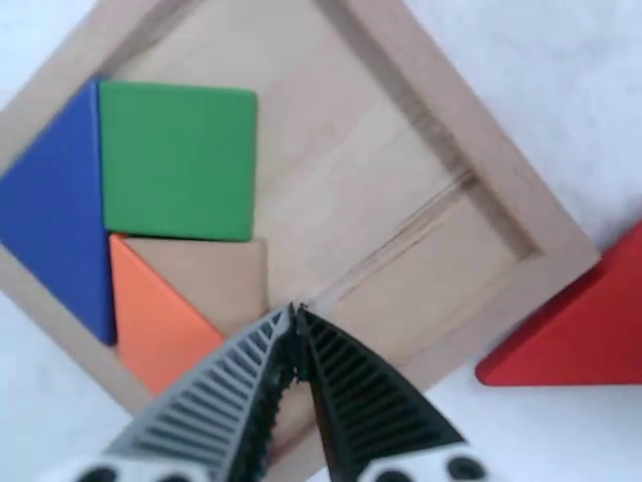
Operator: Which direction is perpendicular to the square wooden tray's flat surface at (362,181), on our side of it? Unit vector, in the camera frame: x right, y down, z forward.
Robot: (-0.06, 0.20, -0.98)
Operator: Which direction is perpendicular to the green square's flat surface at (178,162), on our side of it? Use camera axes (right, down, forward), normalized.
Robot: (-0.03, 0.21, -0.98)
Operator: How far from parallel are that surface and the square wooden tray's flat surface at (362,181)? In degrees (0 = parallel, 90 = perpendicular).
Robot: 2 deg
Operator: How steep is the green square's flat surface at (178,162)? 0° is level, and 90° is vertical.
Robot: 1 deg
